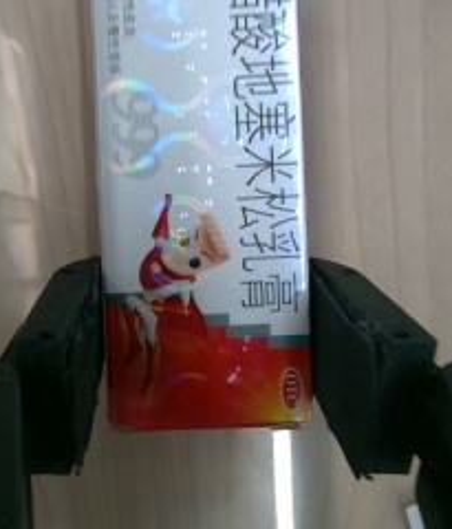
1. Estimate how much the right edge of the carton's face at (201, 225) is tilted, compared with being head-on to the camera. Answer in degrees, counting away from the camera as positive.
2
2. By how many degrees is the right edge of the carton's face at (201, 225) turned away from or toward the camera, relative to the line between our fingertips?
3° toward the camera
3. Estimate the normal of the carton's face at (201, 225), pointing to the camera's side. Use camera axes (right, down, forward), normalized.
(0.08, 0.05, -1.00)
